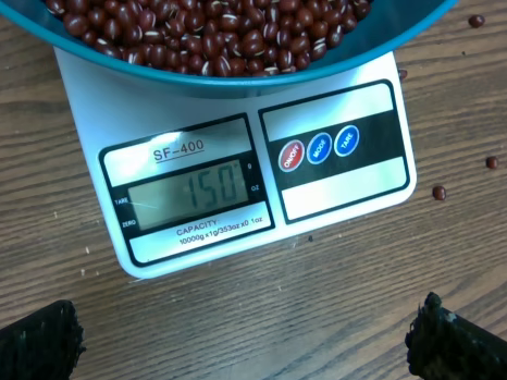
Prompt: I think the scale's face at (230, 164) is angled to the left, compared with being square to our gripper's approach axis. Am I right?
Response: No.

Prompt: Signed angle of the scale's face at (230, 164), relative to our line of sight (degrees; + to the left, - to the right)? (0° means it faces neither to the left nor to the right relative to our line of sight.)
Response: -5

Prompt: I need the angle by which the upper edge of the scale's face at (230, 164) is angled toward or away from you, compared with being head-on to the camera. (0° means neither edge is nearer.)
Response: Toward me by 1°.

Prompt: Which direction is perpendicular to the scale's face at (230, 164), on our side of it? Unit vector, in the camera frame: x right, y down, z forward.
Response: [0.16, 0.08, -0.98]

